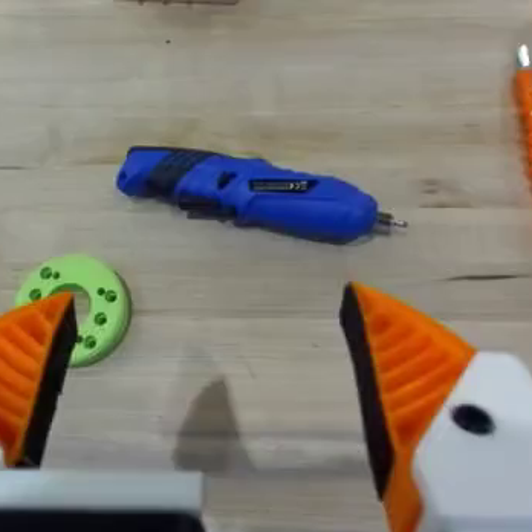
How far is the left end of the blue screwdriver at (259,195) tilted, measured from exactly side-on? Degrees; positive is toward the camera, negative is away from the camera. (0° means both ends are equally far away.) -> -10
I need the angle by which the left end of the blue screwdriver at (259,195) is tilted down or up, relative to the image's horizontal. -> 13 deg up
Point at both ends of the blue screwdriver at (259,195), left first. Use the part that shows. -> (120,163) and (405,227)
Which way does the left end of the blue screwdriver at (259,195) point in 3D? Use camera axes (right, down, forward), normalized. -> x=-0.96, y=-0.25, z=0.12
